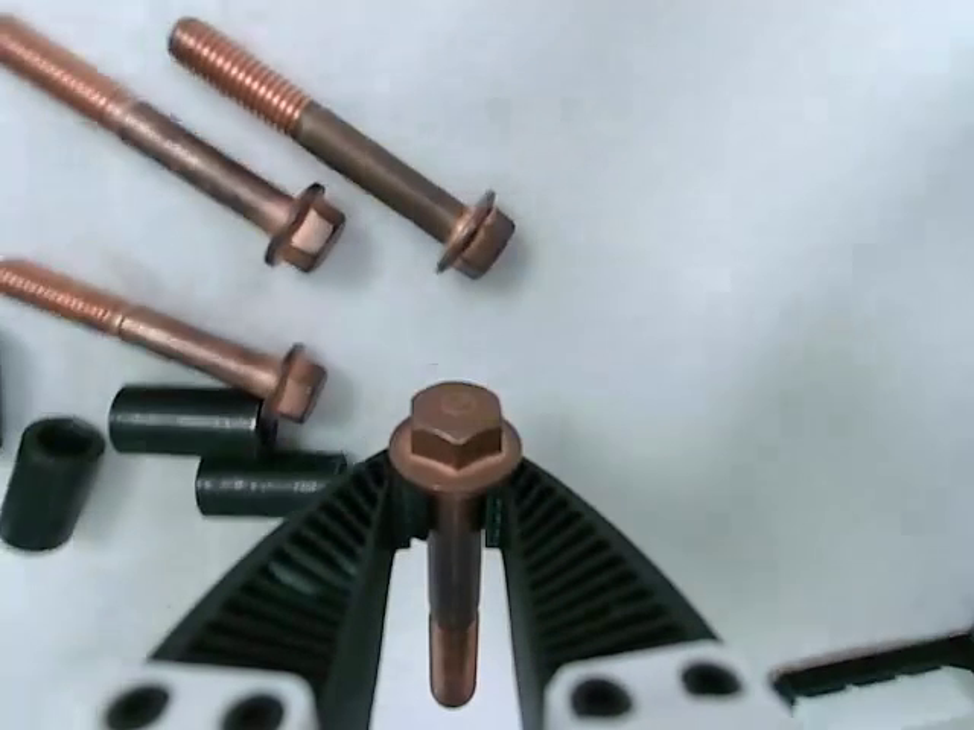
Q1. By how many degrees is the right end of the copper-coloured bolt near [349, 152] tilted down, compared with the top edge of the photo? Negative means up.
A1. 34

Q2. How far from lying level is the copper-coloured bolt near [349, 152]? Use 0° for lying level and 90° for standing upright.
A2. 5 deg.

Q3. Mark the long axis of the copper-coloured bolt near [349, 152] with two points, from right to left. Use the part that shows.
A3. [498, 255] and [171, 30]

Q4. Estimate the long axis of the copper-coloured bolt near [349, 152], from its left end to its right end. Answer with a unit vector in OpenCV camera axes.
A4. x=0.83, y=0.54, z=0.14

